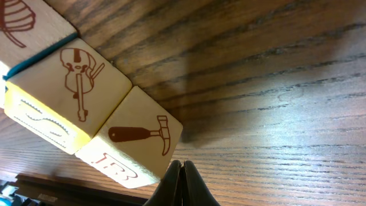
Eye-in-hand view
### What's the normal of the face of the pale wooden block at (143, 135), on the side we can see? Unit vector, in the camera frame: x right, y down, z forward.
[0.57, -0.32, -0.76]

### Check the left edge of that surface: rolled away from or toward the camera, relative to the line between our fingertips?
Toward.

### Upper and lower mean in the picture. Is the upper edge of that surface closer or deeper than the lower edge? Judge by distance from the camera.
Deeper.

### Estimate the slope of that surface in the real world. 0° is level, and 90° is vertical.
82 deg.

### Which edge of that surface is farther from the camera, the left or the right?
Right.

